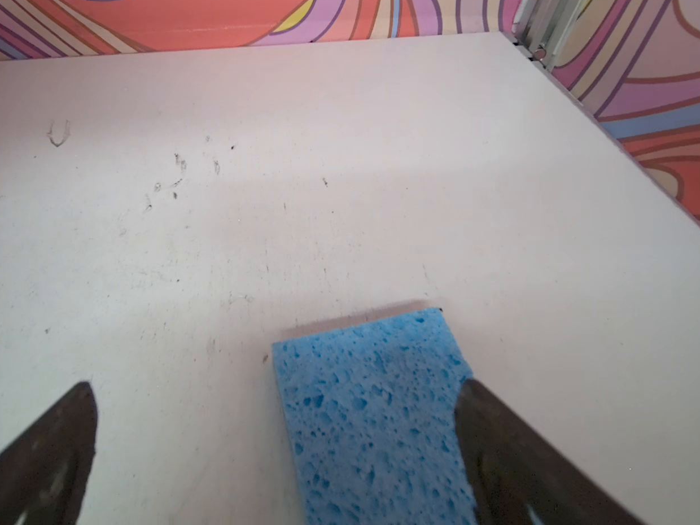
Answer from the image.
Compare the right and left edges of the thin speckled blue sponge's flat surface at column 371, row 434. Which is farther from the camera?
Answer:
Right.
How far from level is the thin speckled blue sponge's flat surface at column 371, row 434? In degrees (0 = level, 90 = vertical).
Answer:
1 degree.
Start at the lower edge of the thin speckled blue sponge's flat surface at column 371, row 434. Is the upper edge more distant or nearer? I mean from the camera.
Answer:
More distant.
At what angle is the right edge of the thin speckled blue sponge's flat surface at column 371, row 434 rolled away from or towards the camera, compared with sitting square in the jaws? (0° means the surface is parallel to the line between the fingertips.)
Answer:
Towards by 4 degrees.
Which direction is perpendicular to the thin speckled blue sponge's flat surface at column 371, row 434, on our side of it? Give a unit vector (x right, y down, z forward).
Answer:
[0.10, -0.55, -0.83]
